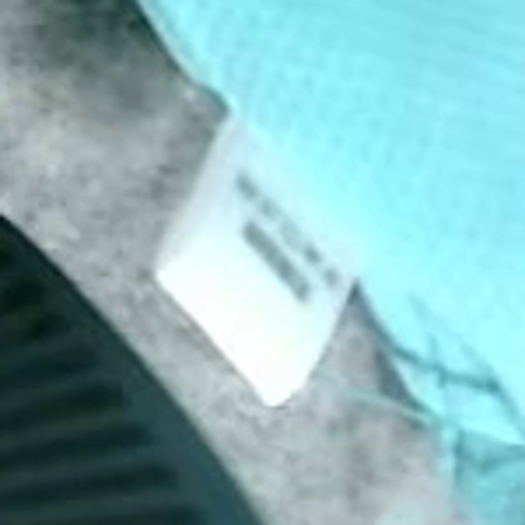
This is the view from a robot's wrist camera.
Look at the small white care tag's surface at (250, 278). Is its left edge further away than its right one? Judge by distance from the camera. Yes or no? No.
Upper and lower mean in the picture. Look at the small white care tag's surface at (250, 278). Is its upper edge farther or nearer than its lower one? Nearer.
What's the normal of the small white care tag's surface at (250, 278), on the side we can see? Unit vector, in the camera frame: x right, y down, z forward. x=0.44, y=0.17, z=-0.88
